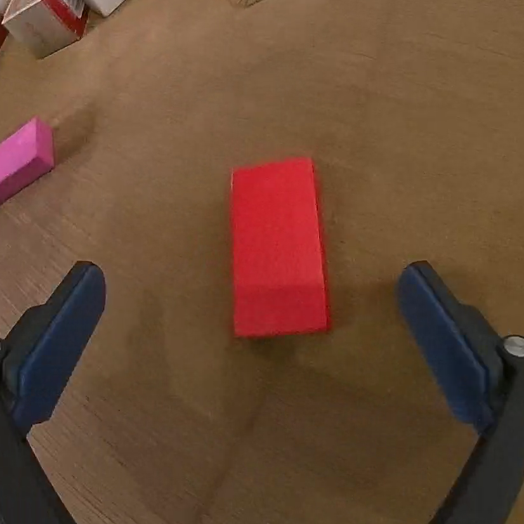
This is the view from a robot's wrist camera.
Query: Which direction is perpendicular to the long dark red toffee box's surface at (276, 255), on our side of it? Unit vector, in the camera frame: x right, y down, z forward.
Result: (-0.26, -0.19, -0.95)
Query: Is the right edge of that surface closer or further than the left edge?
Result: closer
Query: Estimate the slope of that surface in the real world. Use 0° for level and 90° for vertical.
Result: 1 degree
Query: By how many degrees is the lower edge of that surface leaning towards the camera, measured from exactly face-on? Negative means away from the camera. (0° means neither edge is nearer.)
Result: 12
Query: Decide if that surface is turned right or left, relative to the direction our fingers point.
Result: left
